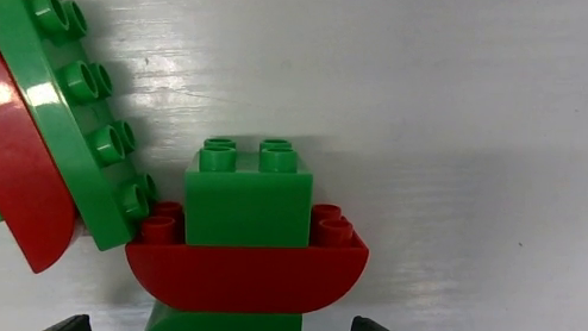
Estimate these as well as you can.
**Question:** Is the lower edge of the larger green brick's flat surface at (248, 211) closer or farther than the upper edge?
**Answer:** farther

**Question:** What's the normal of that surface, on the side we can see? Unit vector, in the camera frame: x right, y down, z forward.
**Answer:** x=0.10, y=0.16, z=-0.98

